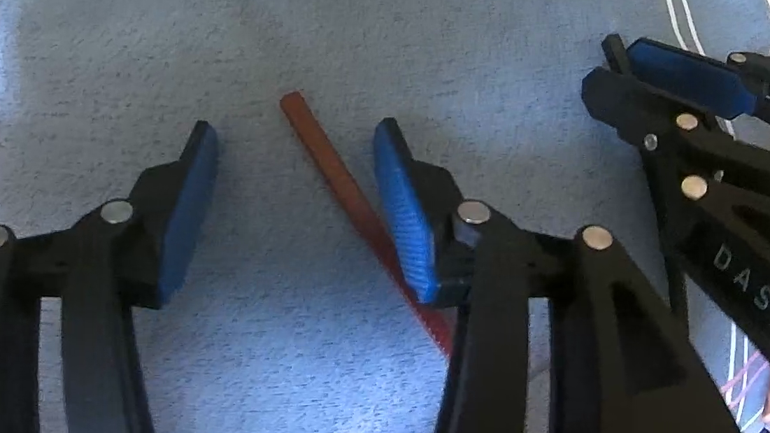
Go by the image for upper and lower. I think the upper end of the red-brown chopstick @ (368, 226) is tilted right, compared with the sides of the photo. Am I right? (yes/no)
no
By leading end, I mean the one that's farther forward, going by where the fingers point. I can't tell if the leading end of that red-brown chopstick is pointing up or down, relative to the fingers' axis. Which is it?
up
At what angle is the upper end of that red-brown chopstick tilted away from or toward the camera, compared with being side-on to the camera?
3 degrees toward
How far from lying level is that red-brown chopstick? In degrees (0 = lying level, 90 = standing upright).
1 degree
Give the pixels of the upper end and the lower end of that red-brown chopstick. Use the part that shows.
(286, 93) and (451, 354)
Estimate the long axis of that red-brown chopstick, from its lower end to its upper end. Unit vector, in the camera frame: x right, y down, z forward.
[-0.53, -0.85, -0.05]
